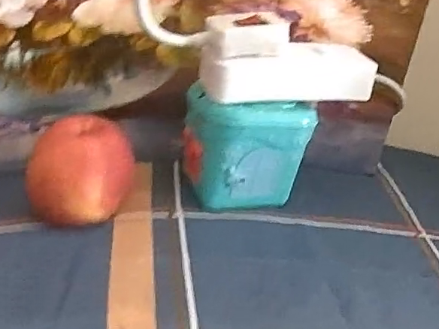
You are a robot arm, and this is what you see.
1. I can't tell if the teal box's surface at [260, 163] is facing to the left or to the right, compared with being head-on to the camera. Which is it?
right
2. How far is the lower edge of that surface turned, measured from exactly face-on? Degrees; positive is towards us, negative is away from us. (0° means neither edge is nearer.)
-34
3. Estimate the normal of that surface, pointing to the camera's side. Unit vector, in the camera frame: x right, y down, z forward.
x=0.31, y=0.51, z=-0.80
